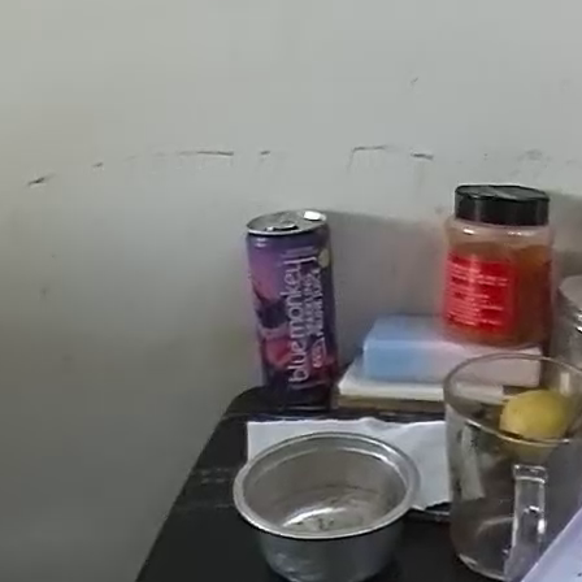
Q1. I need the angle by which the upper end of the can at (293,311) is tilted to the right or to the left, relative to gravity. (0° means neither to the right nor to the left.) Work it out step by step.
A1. Ends: upper (283,211); lower (304,412)
Axis, lower to upper (right, down, forward): [-0.10, -0.93, -0.36]
Up: [-0.10, -0.92, -0.39]
Result: 0°

